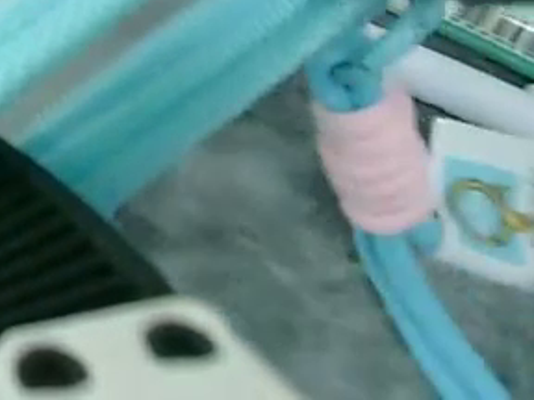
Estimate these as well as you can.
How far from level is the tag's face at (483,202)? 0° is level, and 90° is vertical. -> 5°
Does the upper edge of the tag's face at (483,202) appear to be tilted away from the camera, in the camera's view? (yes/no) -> yes
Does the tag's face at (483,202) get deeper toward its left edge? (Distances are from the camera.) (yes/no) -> no
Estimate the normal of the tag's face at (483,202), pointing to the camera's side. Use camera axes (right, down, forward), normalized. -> [0.23, -0.36, -0.90]
